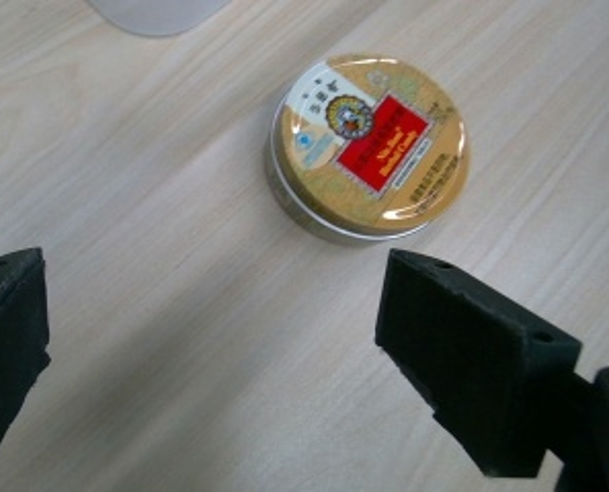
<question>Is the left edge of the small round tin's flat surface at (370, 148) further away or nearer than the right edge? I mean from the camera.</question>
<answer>Nearer.</answer>
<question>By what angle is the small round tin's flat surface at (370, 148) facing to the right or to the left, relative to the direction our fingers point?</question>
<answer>To the right by 5°.</answer>
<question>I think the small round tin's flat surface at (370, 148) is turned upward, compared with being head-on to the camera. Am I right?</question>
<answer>Yes.</answer>
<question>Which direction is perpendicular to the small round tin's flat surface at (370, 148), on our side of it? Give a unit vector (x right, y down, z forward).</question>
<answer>x=0.34, y=-0.25, z=-0.91</answer>
